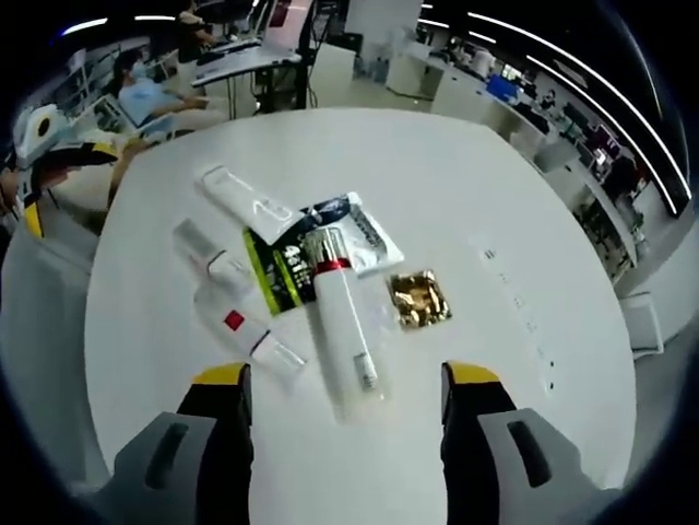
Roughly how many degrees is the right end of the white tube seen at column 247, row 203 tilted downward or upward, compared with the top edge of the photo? 34° down.
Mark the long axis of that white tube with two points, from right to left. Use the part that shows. column 291, row 233 and column 203, row 174
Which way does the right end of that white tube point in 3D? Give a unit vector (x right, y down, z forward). x=0.84, y=0.55, z=-0.06
